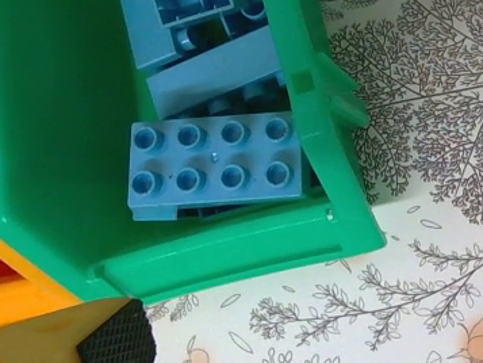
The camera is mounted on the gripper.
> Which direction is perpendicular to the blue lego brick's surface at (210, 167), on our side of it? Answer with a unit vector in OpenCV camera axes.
x=-0.29, y=-0.13, z=-0.95
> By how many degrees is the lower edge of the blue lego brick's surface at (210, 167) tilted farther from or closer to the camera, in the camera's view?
Closer by 10°
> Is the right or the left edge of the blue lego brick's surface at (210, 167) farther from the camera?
Left
